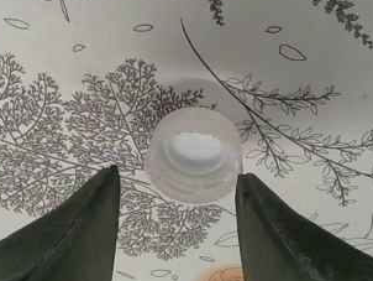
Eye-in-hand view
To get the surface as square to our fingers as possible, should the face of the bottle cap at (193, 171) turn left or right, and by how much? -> Turn it right by 1 deg
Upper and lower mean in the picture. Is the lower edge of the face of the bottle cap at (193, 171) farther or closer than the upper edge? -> Farther
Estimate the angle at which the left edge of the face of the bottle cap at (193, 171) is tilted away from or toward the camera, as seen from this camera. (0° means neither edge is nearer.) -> 0 deg
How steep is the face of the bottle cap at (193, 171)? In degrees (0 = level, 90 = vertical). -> 29 deg
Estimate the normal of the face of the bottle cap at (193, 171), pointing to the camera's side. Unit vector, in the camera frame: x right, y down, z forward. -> [-0.01, 0.15, -0.99]
